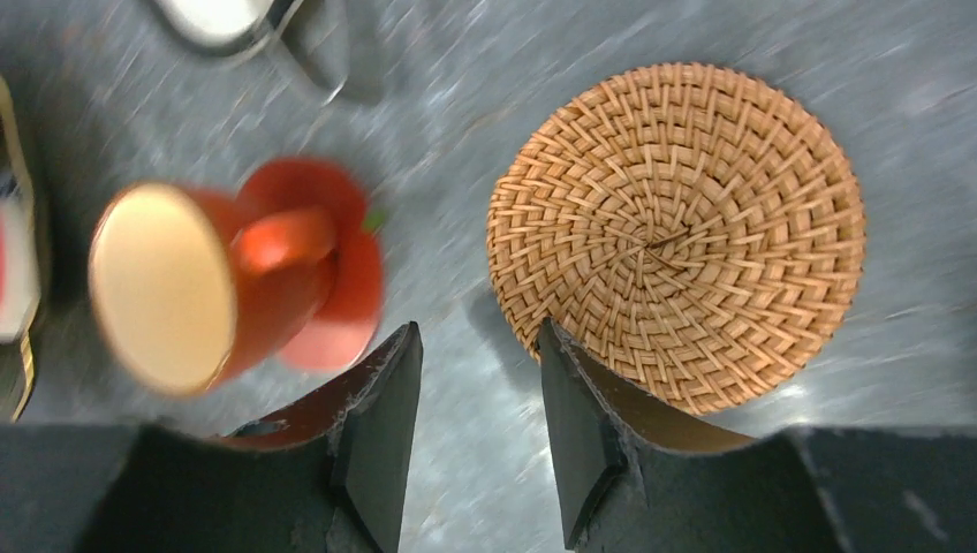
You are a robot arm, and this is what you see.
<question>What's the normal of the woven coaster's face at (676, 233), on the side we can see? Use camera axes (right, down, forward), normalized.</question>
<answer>[-0.38, 0.06, -0.92]</answer>
